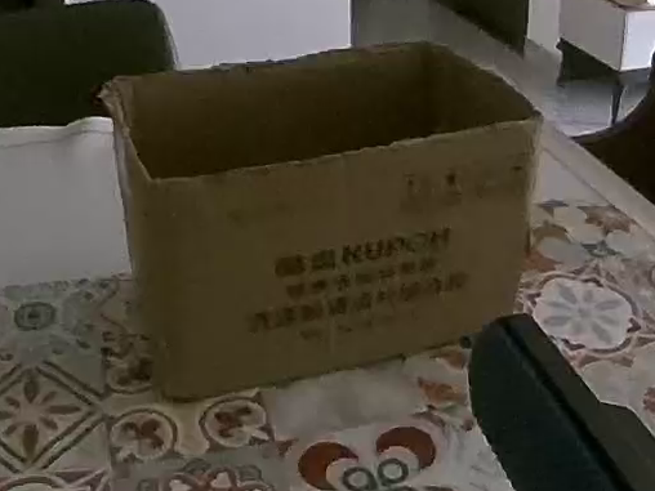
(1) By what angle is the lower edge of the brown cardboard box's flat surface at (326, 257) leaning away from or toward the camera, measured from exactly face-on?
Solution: Away by 36°
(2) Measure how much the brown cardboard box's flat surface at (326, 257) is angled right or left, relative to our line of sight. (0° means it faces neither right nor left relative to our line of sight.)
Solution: Right by 22°
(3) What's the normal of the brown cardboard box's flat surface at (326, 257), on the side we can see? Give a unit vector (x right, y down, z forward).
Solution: (0.32, 0.54, -0.78)
